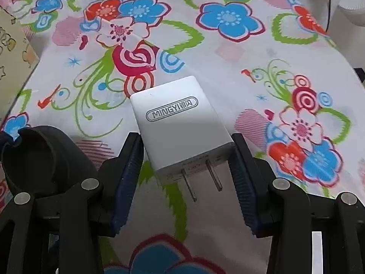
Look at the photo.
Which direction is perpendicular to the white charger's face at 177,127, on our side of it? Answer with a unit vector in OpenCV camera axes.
x=-0.03, y=-0.44, z=-0.90
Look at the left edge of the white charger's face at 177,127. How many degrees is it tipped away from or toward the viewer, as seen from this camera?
away from the viewer by 3°
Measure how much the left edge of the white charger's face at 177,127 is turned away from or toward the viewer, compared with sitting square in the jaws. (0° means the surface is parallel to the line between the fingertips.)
away from the viewer by 2°
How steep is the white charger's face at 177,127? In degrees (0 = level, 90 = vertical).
2°
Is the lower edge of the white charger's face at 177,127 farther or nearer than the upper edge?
nearer
